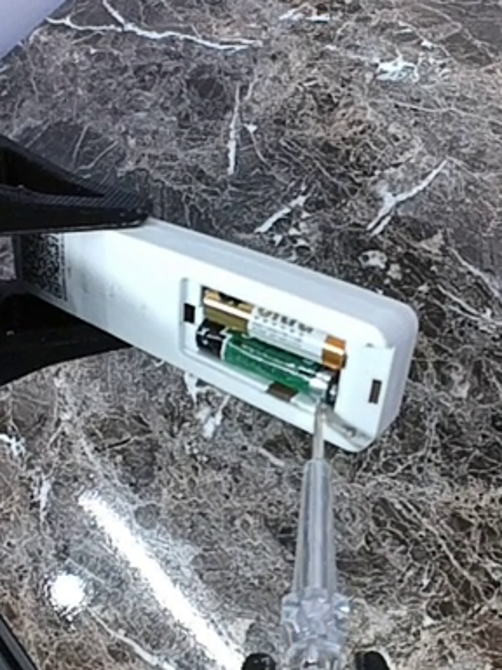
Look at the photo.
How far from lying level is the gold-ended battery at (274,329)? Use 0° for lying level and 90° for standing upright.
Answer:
5 degrees.
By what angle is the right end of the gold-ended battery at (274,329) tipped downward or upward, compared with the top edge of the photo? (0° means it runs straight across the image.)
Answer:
Down by 21 degrees.
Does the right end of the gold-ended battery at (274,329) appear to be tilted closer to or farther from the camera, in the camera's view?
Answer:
Closer.
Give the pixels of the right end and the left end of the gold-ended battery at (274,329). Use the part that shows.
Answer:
(347,357) and (201,301)
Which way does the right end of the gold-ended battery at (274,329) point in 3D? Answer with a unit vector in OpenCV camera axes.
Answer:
x=0.80, y=0.32, z=-0.51
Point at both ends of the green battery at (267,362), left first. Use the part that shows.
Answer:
(195,333) and (338,391)
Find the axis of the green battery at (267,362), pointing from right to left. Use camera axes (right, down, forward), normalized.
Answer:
x=-0.82, y=-0.32, z=0.47
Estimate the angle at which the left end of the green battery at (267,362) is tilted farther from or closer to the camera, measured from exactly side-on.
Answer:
Farther by 26 degrees.
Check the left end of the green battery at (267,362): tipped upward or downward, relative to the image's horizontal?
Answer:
Up.
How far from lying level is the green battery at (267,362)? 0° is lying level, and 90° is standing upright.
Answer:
3 degrees.
